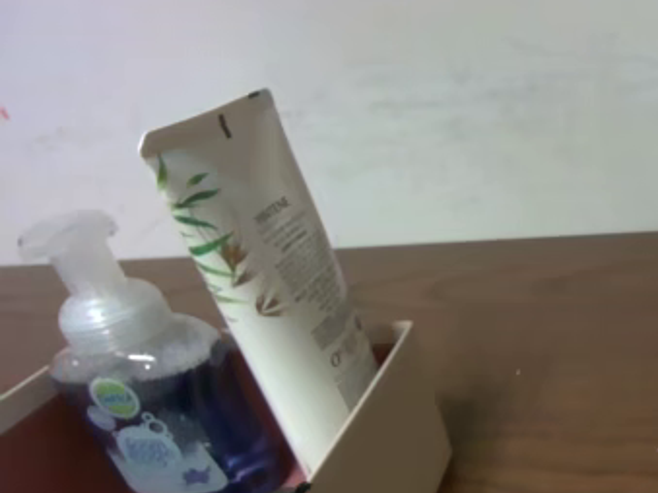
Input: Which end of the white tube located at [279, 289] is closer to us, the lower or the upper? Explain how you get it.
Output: Ends: upper [206, 98]; lower [346, 459]
Axis, lower to upper (right, down, forward): x=-0.29, y=-0.95, z=-0.14
Result: Upper.
